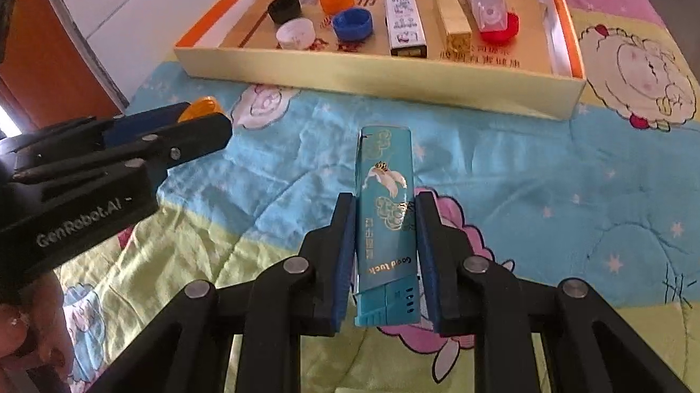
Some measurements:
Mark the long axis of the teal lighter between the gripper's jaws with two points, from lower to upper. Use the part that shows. (x=388, y=326) and (x=380, y=126)
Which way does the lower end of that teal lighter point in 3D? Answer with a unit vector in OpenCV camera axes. [-0.01, 0.94, -0.34]
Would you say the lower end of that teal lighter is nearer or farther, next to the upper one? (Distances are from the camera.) nearer
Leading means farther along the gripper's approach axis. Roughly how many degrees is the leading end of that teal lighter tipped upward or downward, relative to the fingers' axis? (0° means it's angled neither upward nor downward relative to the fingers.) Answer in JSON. {"direction": "up", "degrees": 41}
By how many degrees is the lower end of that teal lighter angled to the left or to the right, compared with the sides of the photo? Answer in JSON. {"direction": "right", "degrees": 2}
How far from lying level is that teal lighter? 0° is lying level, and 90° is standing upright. 7 deg
